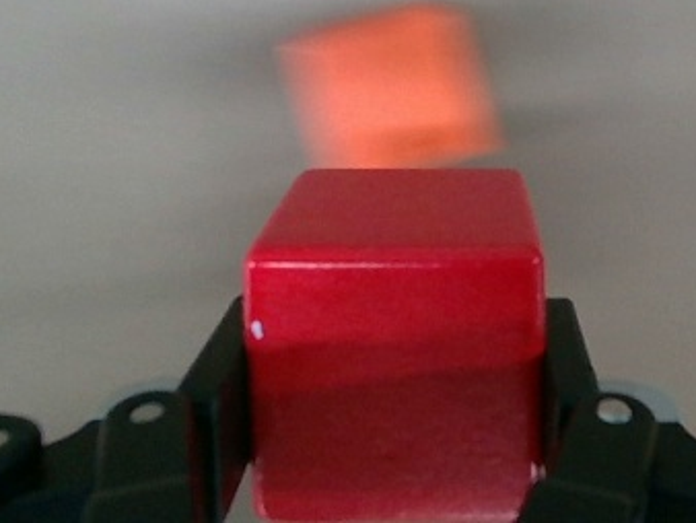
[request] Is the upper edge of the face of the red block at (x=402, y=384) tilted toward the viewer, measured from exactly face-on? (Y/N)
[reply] Y
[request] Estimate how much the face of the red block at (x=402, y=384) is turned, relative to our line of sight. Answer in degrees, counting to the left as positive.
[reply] 3
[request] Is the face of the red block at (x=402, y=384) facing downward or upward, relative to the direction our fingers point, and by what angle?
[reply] 1 degree up
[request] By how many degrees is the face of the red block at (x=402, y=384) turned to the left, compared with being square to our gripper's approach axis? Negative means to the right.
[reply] 0
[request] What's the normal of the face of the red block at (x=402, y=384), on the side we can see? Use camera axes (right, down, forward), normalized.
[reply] (-0.12, 0.33, -0.94)
